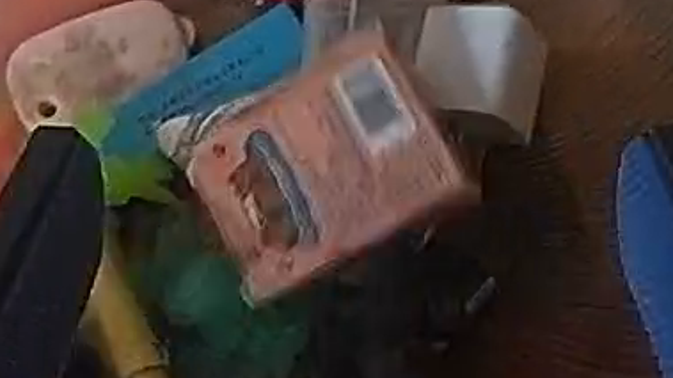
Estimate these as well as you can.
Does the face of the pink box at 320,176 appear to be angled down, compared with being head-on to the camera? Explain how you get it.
Normal (right, down, forward): (-0.30, -0.13, -0.95)
Result: nope
